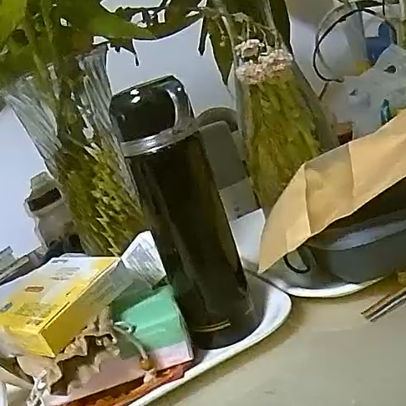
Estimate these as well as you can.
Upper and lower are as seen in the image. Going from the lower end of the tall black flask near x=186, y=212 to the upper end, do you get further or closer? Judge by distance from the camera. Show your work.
Ends: upper x=138, y=84; lower x=236, y=342
Axis, lower to upper (right, down, forward): (-0.33, -0.91, -0.25)
Result: closer
